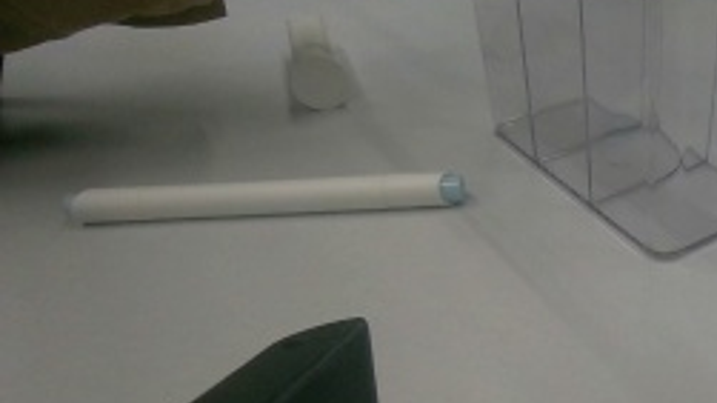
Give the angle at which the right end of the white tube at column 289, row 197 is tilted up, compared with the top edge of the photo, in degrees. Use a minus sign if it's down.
3
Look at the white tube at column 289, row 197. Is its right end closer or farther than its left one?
closer
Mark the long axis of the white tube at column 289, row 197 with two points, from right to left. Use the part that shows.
column 464, row 189 and column 66, row 208
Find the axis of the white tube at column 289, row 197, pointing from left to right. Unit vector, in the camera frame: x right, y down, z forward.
[0.94, -0.08, -0.33]
